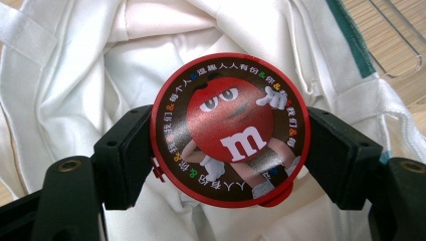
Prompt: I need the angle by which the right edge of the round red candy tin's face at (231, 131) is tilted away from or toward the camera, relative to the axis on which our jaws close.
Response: 0°

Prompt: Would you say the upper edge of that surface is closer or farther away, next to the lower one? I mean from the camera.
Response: Farther away

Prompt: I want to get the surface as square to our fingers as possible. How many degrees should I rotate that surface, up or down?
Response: Turn it 33° down

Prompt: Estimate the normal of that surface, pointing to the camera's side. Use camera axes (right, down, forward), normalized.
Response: [0.00, -0.27, -0.96]

